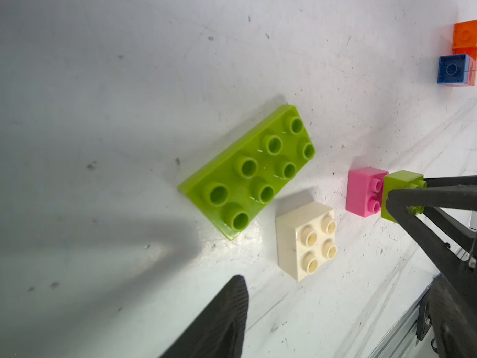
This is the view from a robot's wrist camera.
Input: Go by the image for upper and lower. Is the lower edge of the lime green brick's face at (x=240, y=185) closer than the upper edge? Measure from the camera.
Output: no
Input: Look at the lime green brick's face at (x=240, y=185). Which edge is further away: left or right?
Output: the right edge
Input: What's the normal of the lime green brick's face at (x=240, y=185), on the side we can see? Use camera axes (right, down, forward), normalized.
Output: x=0.44, y=0.17, z=-0.88
